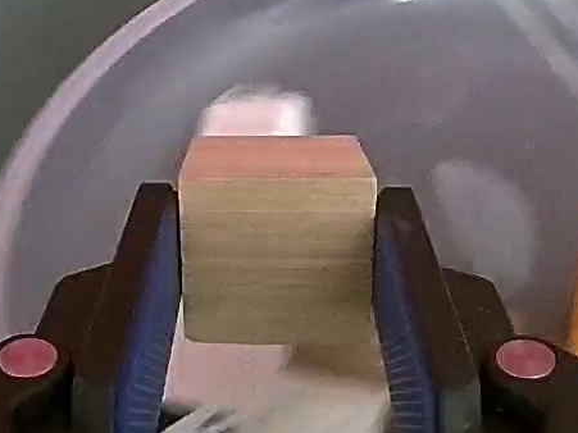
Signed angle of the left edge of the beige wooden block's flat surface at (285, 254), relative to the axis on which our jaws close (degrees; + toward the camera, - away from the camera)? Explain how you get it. Normal (right, down, forward): (0.01, 0.39, -0.92)
Line between the fingertips: (1.00, 0.00, 0.03)
Result: -1
